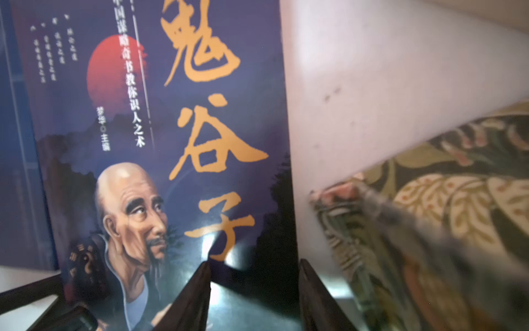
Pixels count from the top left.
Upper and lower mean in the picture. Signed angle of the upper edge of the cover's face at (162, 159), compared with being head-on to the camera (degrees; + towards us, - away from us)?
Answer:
8
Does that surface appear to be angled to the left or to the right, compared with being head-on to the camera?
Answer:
to the left
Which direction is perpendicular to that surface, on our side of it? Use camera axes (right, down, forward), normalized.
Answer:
(-0.17, 0.13, -0.98)
